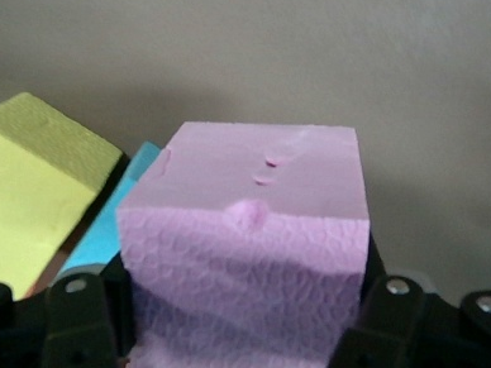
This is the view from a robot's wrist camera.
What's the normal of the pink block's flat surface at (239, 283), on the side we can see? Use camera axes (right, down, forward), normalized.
x=-0.13, y=0.44, z=-0.89

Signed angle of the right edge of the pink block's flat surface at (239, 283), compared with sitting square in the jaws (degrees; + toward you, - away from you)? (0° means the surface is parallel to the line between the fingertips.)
3

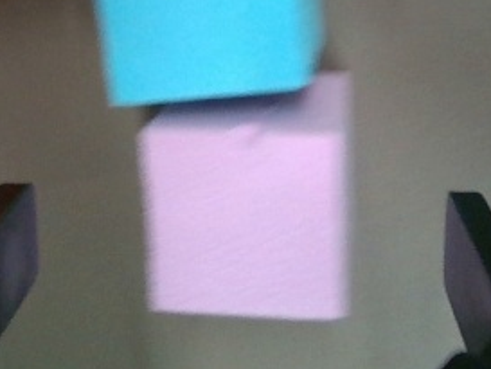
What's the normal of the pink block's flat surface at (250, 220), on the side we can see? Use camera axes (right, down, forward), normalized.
x=-0.21, y=0.39, z=-0.90

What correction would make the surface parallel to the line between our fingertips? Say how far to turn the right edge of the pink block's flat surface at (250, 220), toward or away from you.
turn it 9° away from me

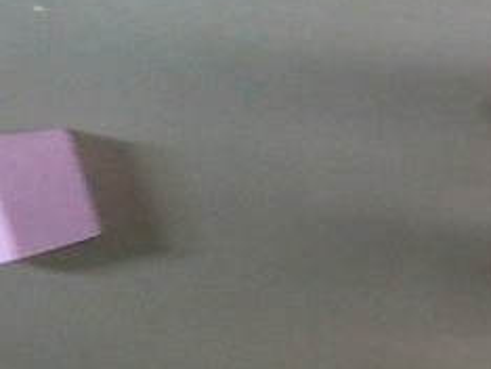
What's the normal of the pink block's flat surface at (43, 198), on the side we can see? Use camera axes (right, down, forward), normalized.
x=0.86, y=-0.20, z=-0.47

